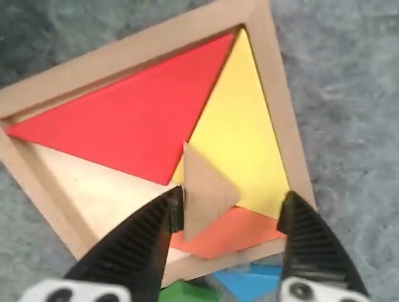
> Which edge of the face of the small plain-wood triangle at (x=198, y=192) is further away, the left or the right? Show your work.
Normal (right, down, forward): x=-0.28, y=0.27, z=-0.92
Result: left
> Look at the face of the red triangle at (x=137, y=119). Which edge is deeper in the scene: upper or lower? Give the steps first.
Normal (right, down, forward): x=0.11, y=0.36, z=-0.93
Result: lower
